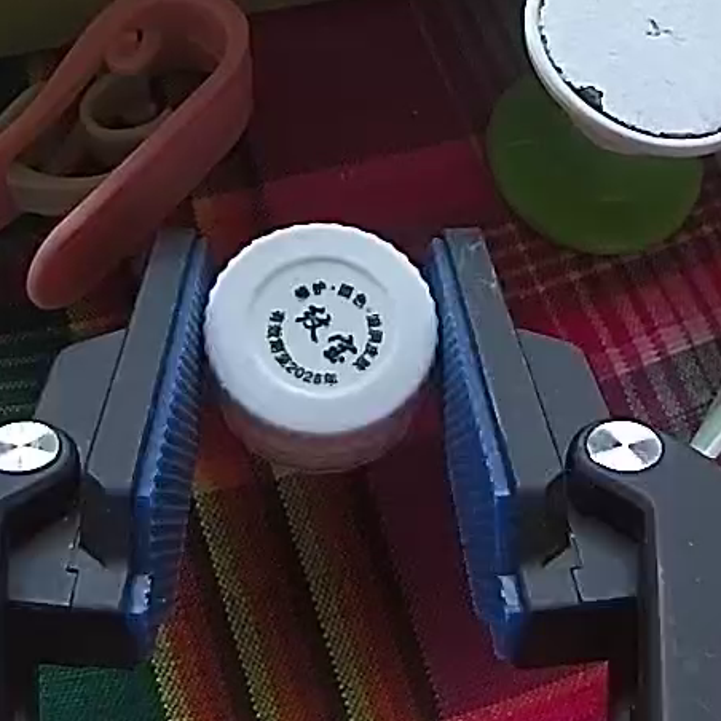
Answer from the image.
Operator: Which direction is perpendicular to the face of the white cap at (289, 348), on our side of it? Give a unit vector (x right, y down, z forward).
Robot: [0.00, -0.33, -0.94]
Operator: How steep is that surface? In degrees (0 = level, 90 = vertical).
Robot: 4 degrees
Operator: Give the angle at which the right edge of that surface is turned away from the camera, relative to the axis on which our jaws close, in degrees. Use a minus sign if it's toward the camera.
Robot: -3
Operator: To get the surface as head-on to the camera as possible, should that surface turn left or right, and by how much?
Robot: turn it right by 4 degrees
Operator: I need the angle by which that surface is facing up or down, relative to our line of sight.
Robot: up by 20 degrees
